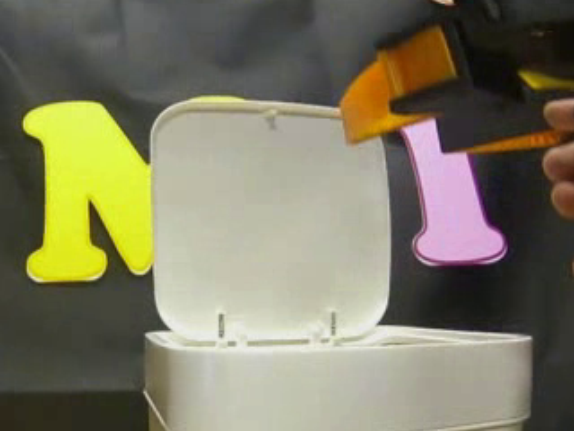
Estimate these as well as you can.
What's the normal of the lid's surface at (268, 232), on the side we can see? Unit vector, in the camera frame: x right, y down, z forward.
x=0.31, y=-0.10, z=-0.95
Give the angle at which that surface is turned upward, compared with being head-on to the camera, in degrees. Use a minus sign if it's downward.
4
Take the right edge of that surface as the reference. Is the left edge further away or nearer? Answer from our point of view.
Nearer
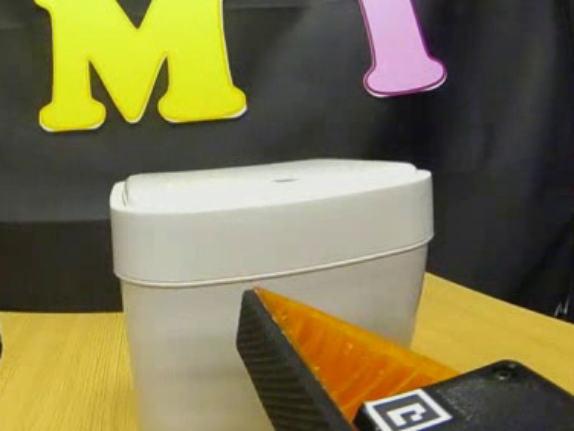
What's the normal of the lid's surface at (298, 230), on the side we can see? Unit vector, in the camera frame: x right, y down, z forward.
x=0.33, y=0.16, z=-0.93
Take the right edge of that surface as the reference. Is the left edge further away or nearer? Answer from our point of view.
Nearer
